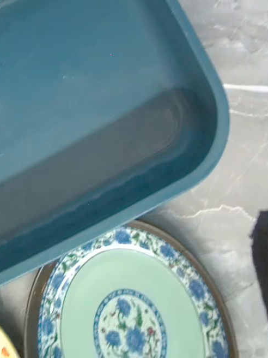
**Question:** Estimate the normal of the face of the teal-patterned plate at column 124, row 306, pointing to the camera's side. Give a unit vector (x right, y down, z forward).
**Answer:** [-0.12, 0.05, -0.99]

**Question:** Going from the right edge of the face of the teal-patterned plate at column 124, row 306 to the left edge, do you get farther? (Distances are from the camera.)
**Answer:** Yes.

